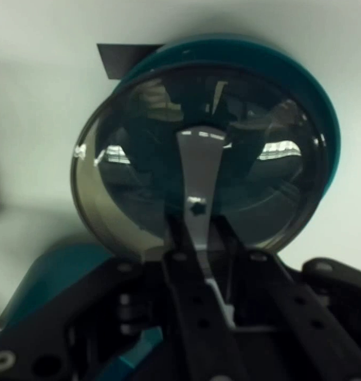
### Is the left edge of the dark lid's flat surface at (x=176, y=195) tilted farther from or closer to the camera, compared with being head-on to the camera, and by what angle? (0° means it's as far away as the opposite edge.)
3 degrees farther from the camera

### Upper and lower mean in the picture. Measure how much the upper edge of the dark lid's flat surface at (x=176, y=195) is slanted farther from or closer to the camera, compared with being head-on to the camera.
28 degrees closer to the camera

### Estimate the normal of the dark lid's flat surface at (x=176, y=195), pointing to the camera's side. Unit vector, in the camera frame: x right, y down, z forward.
[-0.04, 0.46, -0.89]

